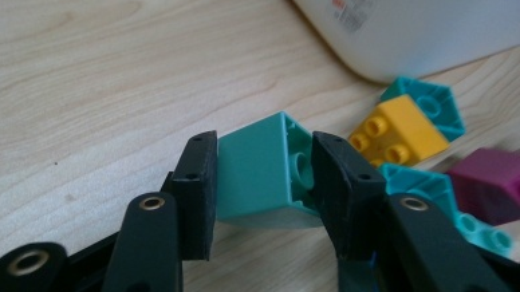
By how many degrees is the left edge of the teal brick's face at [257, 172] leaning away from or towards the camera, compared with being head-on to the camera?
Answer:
away by 34 degrees
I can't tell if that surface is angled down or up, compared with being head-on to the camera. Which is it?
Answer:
up
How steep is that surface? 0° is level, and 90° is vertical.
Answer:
45 degrees
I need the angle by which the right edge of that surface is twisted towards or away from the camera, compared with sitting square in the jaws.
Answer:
towards by 36 degrees
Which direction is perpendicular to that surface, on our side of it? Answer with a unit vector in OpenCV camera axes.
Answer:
x=-0.53, y=-0.40, z=-0.75
